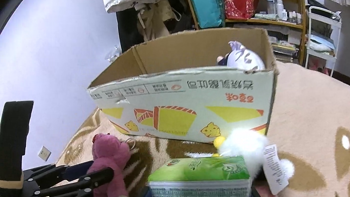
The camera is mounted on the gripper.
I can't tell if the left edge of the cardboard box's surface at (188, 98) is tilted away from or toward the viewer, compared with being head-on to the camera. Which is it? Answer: away from the viewer
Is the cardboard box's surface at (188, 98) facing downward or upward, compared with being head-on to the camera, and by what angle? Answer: downward by 45 deg
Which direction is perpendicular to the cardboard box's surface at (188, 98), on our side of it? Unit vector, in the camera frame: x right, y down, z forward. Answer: x=-0.34, y=0.67, z=-0.66
